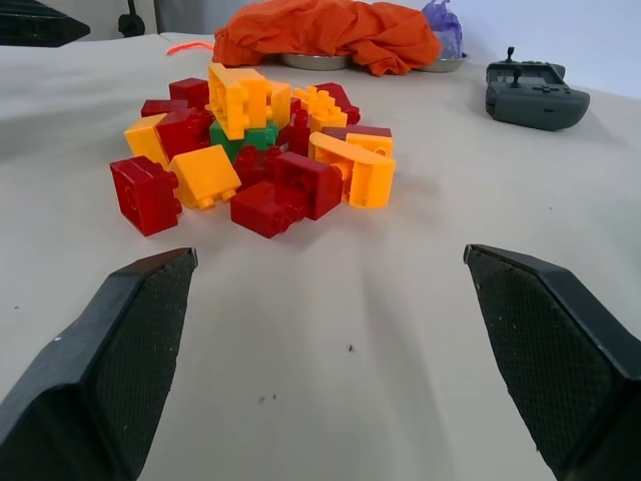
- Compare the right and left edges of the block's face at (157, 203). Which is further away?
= right
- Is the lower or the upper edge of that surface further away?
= lower
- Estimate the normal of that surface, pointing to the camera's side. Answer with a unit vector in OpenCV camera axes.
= x=0.70, y=0.50, z=-0.51
